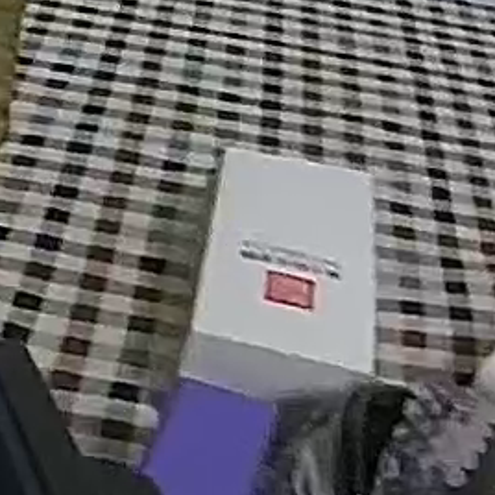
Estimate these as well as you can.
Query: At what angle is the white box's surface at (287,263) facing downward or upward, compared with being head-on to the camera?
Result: Upward by 56°.
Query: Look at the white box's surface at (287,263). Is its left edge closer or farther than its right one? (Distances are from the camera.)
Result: Closer.
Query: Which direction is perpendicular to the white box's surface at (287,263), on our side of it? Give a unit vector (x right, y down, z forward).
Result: (0.23, -0.81, -0.55)
